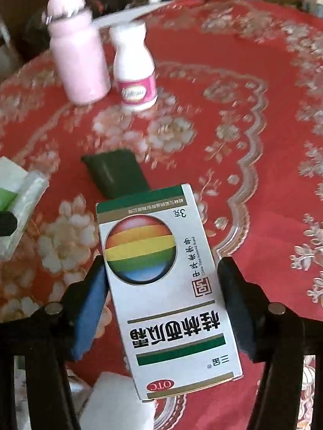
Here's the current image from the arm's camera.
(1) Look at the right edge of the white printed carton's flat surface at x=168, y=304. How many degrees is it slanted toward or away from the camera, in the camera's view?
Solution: 0 degrees
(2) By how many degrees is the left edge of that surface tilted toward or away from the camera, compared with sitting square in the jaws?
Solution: 2 degrees away
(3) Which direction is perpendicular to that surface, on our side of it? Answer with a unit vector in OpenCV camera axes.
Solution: [-0.03, -0.28, -0.96]
